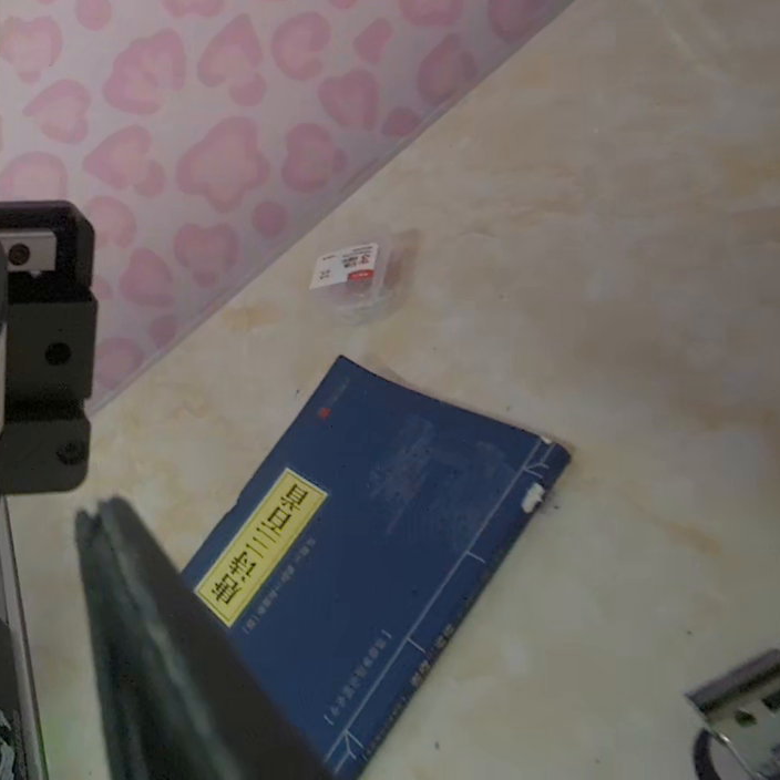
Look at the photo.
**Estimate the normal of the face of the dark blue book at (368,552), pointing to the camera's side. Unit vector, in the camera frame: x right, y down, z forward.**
(-0.41, -0.60, -0.69)

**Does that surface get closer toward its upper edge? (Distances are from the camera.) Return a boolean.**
False

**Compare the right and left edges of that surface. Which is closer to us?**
The right edge.

